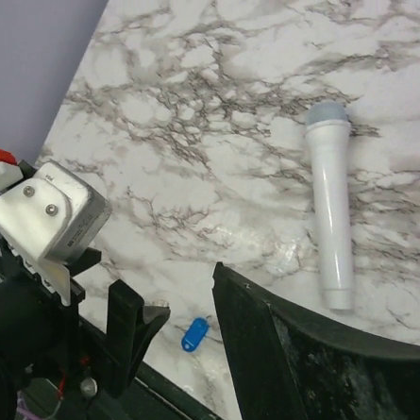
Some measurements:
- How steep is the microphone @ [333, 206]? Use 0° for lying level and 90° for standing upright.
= 4 deg
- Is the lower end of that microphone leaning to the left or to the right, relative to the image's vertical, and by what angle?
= 3 deg to the right
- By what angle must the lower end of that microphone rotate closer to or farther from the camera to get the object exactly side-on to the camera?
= Turn it 13 deg farther from the camera
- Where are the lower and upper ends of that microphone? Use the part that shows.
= [337, 310] and [327, 101]
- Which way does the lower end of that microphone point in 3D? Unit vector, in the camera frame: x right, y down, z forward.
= [0.00, 0.98, -0.22]
